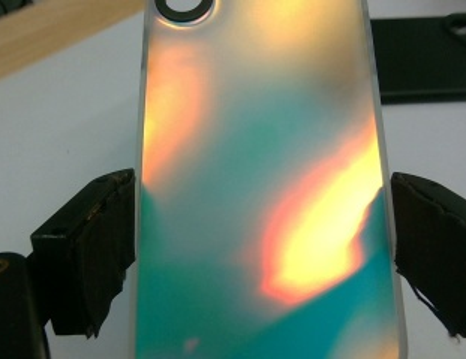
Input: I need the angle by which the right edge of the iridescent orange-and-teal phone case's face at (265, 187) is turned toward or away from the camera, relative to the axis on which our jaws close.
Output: toward by 3 deg
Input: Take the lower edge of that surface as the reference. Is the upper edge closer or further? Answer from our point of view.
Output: further
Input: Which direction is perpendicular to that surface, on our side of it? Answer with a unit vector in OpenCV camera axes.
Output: [-0.04, -0.18, -0.98]
